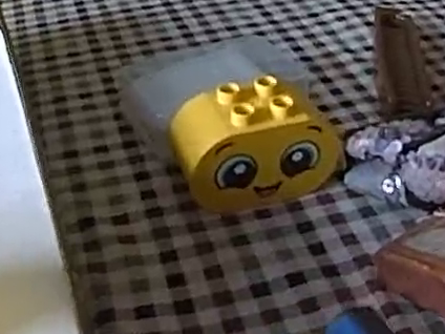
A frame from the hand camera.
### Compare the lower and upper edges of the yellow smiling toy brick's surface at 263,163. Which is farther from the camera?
lower

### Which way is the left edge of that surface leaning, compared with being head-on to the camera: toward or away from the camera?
toward

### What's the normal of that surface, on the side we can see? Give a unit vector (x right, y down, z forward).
(0.32, 0.57, -0.76)

